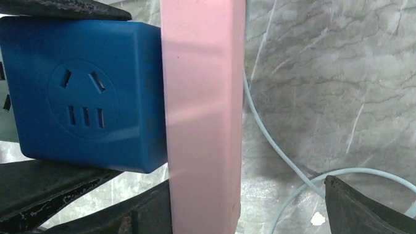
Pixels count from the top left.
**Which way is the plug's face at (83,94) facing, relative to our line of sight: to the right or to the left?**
left

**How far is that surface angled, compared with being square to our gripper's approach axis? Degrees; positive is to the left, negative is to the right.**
5

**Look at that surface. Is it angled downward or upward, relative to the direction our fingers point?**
up

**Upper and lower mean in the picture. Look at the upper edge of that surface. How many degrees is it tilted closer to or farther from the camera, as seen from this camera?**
closer by 7 degrees

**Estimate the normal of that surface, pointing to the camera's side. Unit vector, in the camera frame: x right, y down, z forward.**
[-0.29, 0.15, -0.95]

